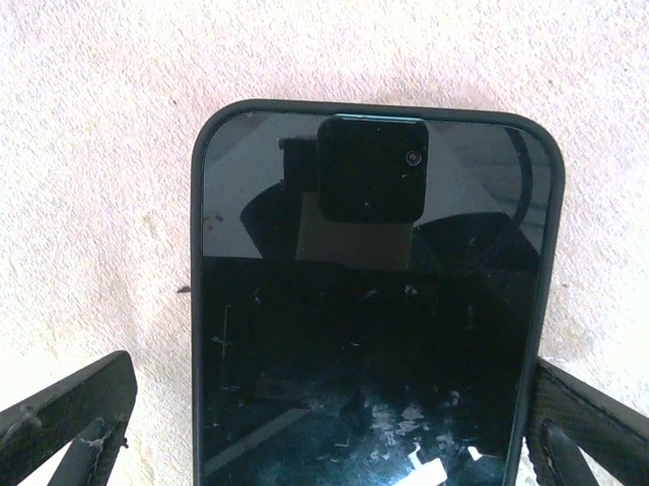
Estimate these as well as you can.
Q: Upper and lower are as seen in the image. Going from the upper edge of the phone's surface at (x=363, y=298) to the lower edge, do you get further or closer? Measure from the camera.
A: Further.
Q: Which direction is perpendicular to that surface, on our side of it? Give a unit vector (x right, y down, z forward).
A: (-0.04, 0.15, -0.99)
